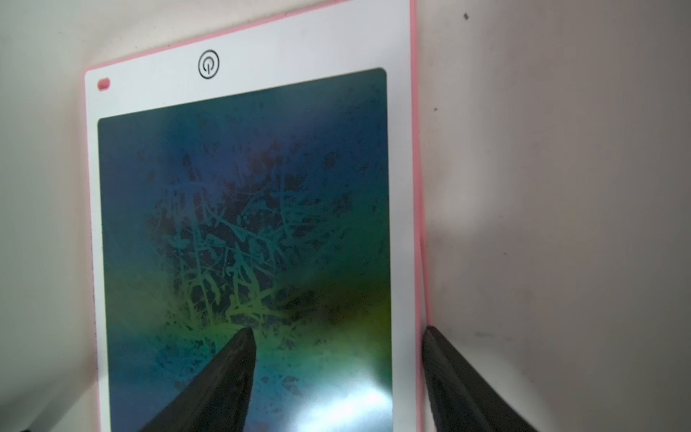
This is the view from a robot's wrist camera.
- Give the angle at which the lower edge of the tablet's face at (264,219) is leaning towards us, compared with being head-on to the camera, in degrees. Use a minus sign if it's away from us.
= -6
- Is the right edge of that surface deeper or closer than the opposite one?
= Closer
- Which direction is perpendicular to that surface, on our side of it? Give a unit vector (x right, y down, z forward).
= x=-0.22, y=0.08, z=-0.97
